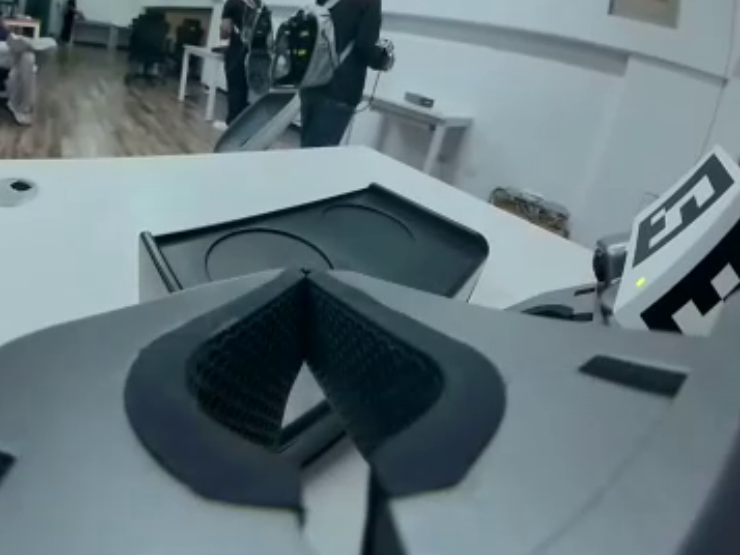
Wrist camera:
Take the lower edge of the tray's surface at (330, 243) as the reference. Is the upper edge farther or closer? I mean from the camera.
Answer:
Farther.
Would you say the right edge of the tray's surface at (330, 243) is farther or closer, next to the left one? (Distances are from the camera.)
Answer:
Farther.
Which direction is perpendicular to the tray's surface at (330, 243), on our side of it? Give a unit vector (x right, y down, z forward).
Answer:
(0.30, -0.75, -0.59)
